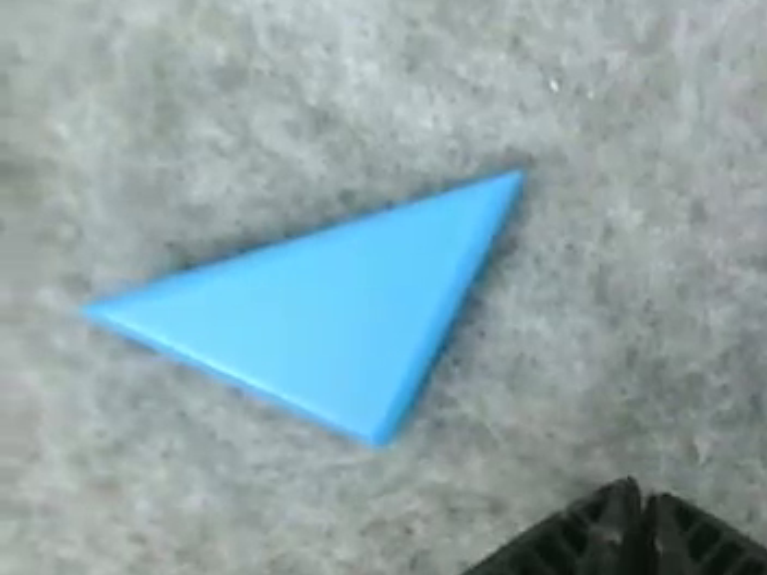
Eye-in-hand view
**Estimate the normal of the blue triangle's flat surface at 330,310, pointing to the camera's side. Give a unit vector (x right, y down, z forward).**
[-0.20, 0.04, -0.98]

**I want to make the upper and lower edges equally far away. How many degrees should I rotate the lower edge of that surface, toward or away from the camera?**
Turn it 3° toward the camera.

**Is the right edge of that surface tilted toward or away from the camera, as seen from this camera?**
Toward.

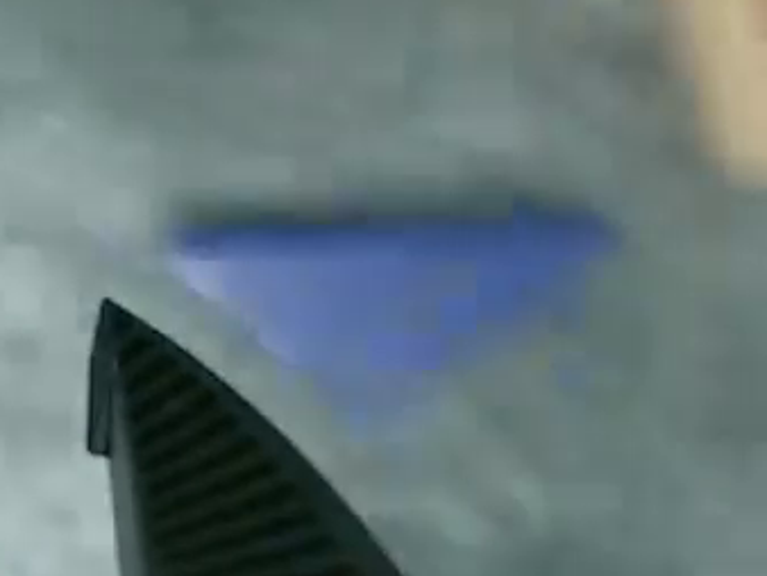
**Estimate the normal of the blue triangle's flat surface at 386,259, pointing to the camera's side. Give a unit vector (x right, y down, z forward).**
[0.21, 0.40, -0.89]

